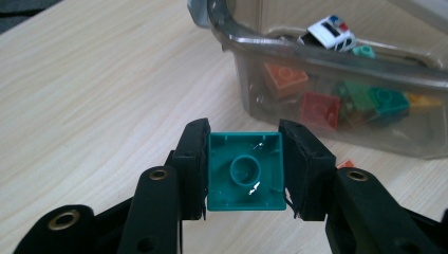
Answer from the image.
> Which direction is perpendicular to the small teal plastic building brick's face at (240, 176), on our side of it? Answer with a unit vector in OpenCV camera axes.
(0.06, -0.27, -0.96)
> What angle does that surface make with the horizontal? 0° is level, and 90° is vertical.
9 degrees
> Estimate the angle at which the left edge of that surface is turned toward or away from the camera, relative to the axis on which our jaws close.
Toward by 3 degrees
